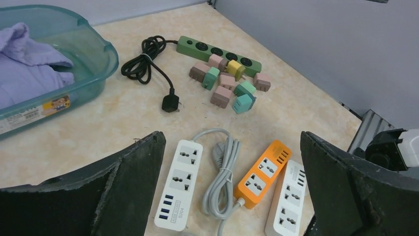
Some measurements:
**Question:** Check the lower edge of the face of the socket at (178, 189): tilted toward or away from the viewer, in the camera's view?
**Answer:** Toward the viewer.

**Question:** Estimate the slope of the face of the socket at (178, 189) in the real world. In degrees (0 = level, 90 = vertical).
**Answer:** 1 degree.

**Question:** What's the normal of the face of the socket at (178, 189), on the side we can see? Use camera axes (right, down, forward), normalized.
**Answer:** x=0.22, y=-0.60, z=-0.77

